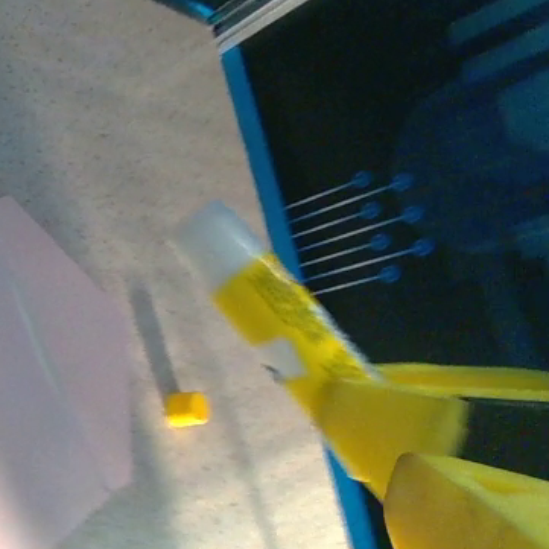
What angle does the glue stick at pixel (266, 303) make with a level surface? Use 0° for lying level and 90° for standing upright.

18°

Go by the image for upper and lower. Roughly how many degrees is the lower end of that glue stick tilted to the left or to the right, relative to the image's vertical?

39° to the right

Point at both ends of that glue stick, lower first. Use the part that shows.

(342, 399) and (195, 214)

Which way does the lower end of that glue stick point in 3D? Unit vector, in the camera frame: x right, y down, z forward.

(0.61, 0.79, -0.02)

